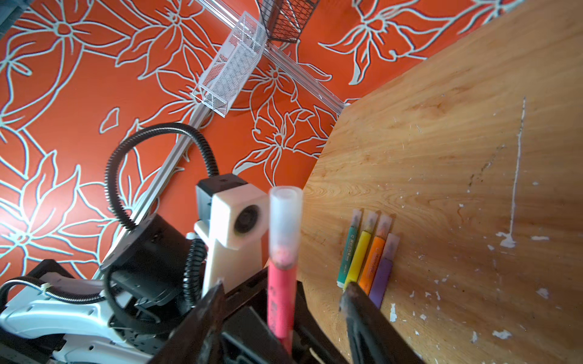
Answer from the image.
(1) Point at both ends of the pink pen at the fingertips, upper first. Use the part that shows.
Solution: 287,186 and 278,353
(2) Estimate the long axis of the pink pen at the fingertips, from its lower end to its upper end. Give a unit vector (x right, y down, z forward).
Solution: [0.06, -0.94, -0.33]
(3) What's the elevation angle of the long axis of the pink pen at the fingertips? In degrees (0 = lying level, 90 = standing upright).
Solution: 31°
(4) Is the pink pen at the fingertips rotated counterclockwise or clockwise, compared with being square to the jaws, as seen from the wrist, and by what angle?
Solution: 3° CW
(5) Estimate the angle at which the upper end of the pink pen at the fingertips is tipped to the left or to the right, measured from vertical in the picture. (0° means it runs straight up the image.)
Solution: 3° right
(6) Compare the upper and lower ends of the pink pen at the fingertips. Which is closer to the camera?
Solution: upper
